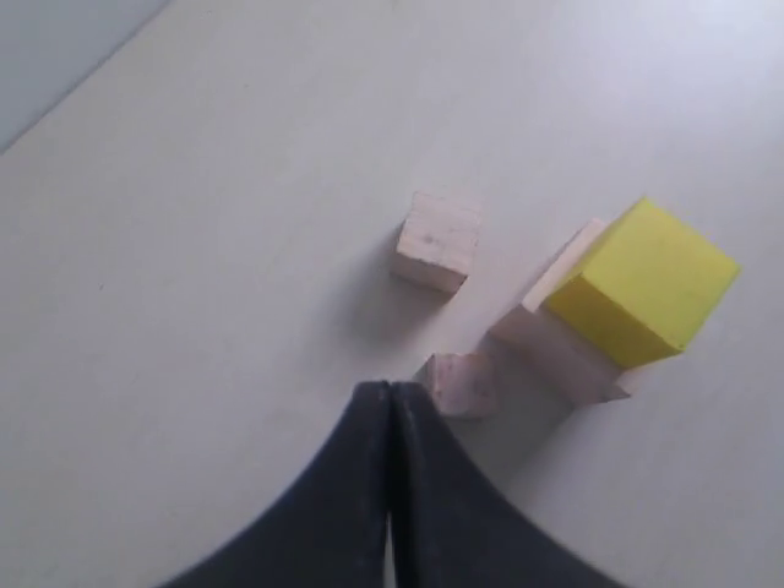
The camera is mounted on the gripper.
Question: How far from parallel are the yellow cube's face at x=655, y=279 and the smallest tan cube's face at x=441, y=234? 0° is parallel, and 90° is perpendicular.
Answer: 2 degrees

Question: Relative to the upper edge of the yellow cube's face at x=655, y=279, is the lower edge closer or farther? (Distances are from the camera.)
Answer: closer

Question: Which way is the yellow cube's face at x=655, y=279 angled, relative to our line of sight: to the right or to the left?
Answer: right

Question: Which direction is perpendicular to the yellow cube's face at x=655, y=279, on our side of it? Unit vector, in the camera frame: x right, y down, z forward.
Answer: [0.09, -0.26, -0.96]

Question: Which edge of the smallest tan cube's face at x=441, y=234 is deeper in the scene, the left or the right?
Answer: right

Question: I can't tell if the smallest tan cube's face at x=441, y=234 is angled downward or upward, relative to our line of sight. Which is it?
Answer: up

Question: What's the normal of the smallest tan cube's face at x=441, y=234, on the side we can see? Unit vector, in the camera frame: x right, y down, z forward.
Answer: [0.11, -0.28, -0.95]

